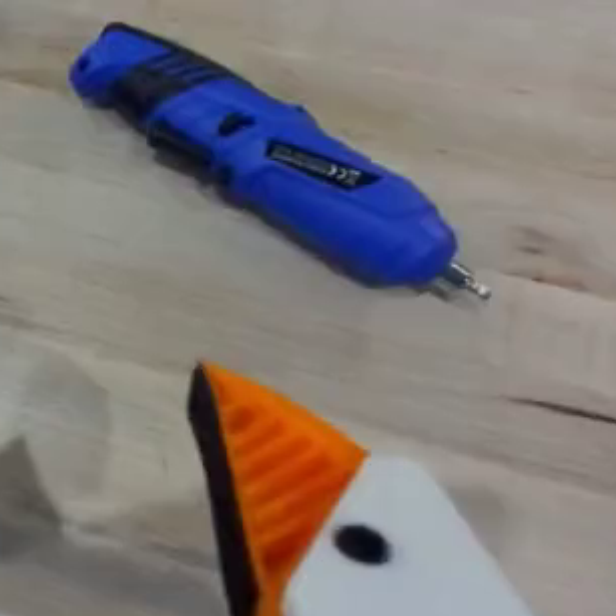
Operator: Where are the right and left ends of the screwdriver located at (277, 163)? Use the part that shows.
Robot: (487, 298) and (87, 41)
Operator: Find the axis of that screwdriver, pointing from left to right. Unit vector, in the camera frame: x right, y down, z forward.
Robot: [0.80, 0.60, 0.04]
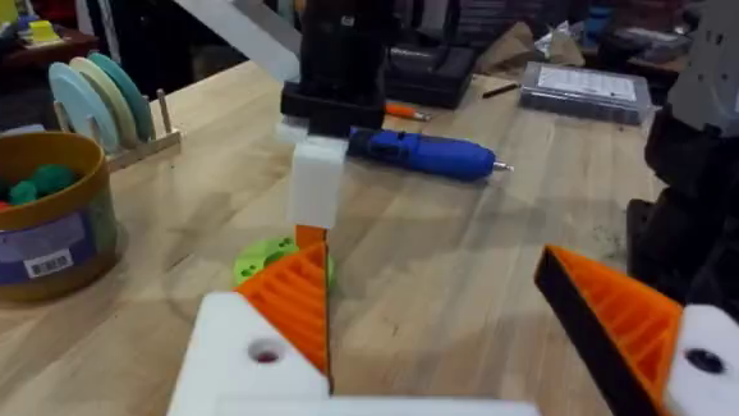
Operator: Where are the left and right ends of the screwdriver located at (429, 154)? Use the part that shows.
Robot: (349, 140) and (513, 170)
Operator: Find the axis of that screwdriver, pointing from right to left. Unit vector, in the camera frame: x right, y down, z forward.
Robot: [-0.94, -0.22, 0.25]
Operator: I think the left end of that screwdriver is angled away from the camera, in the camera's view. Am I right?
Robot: yep
